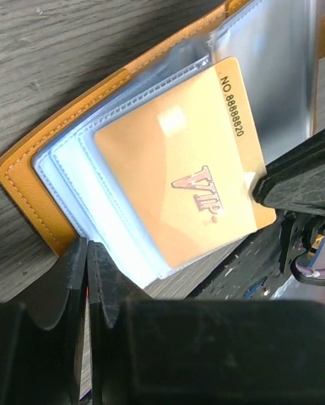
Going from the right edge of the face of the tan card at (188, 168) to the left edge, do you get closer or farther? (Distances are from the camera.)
closer
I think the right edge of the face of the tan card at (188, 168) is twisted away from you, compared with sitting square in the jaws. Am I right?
yes
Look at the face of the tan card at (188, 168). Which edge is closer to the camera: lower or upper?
upper
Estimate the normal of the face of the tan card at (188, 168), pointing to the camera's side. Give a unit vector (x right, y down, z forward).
x=0.34, y=0.51, z=-0.79
